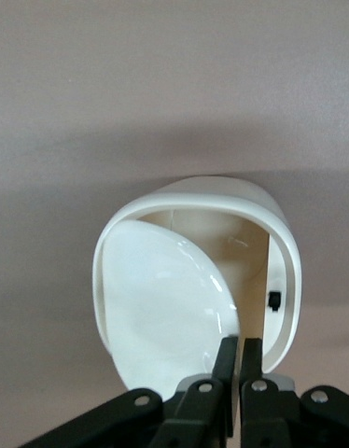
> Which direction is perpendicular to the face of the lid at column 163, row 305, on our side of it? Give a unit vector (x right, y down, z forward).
x=-0.61, y=0.16, z=-0.77
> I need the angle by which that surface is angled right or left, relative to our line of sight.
42 degrees left
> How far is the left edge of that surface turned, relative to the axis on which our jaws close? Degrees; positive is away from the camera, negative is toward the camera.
23
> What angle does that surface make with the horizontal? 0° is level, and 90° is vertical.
24 degrees
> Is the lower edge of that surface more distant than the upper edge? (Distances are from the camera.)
Yes
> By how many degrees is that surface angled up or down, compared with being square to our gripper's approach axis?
2 degrees down
